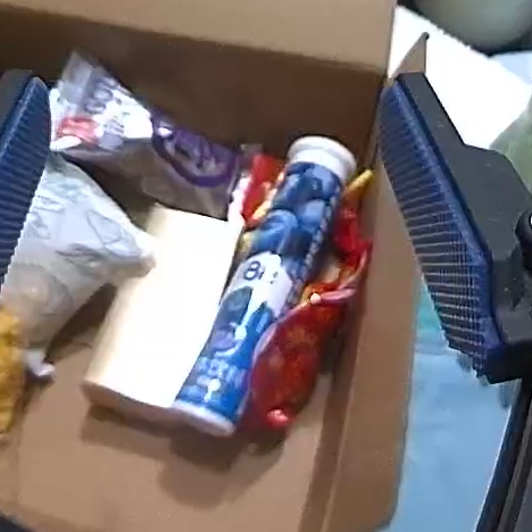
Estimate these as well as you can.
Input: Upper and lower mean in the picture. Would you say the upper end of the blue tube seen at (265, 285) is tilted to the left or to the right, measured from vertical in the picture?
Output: Right.
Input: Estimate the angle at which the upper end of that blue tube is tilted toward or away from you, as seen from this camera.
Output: Away by 26°.
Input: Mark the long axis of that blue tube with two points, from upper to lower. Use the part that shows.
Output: (334, 141) and (188, 424)
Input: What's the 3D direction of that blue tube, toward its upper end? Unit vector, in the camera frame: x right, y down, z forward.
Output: (0.39, -0.81, 0.44)
